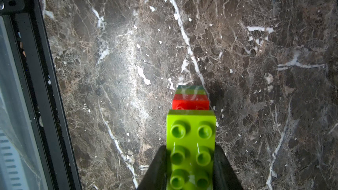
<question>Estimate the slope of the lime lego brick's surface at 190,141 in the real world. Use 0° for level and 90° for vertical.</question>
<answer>8°.</answer>
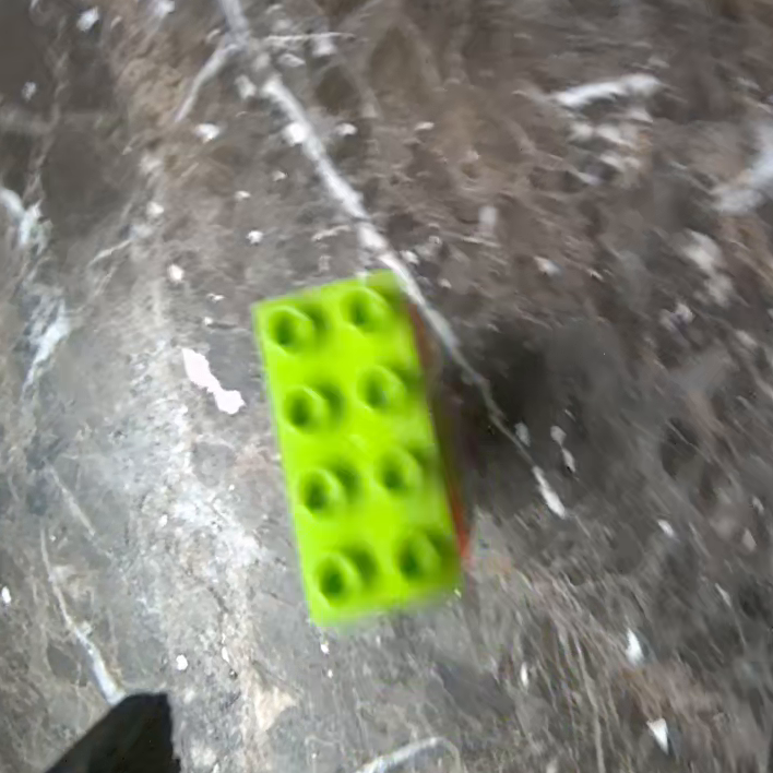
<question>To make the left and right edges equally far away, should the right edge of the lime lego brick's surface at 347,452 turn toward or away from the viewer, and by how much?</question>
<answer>Turn it away from the viewer by 8°.</answer>
